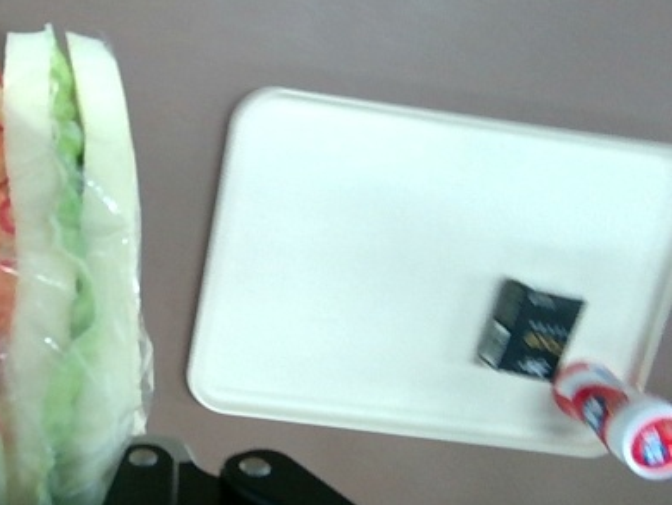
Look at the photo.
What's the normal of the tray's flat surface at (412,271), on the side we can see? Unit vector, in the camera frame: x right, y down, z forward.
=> x=0.32, y=0.28, z=-0.91
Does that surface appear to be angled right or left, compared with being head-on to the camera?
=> right
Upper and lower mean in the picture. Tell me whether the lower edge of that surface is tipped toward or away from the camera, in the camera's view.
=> away
